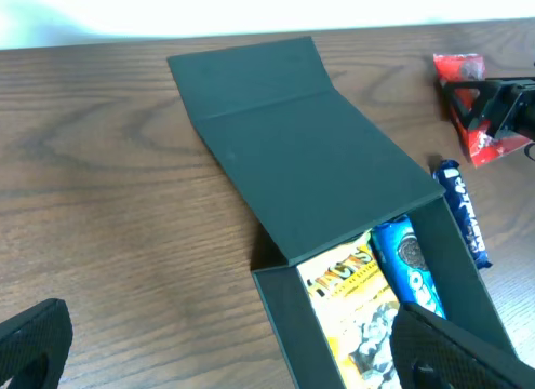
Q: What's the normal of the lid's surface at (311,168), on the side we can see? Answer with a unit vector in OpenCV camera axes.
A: x=0.22, y=-0.63, z=-0.75
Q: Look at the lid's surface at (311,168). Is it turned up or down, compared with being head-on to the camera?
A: Up.
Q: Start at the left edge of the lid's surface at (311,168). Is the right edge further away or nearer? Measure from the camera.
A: Further away.
